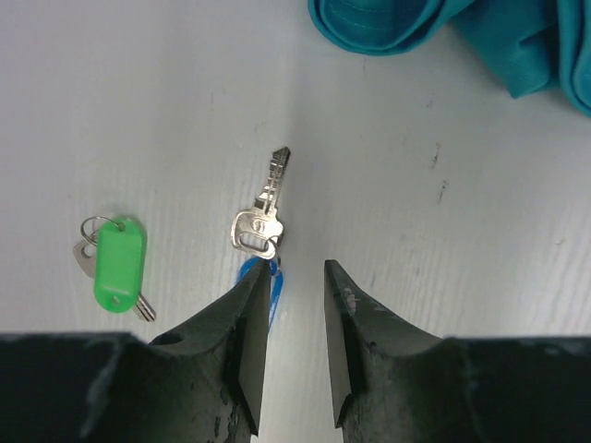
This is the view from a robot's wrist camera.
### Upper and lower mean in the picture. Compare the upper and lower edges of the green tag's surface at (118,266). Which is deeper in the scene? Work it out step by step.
Normal (right, down, forward): (-0.06, 0.19, -0.98)
Result: lower

